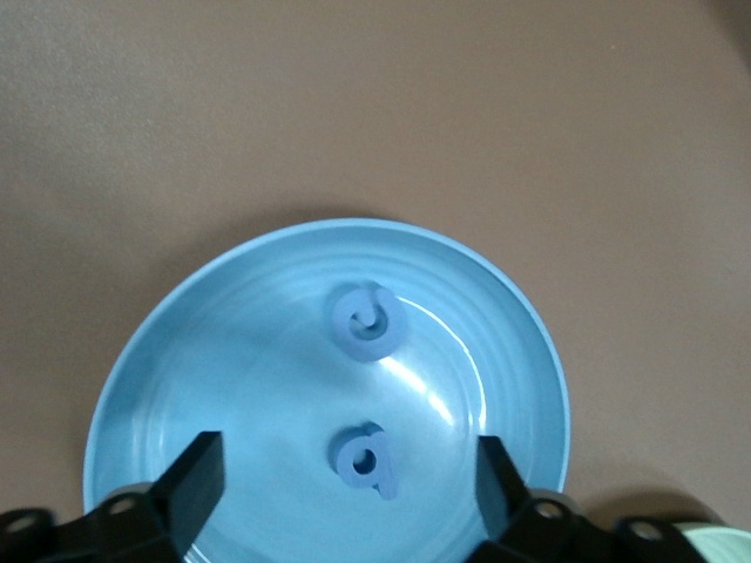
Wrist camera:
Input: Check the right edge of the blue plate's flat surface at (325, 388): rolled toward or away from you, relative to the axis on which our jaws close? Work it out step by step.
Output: Normal (right, down, forward): (0.24, 0.10, -0.97)
Line between the fingertips: (1.00, -0.02, -0.01)
Result: Away from me.
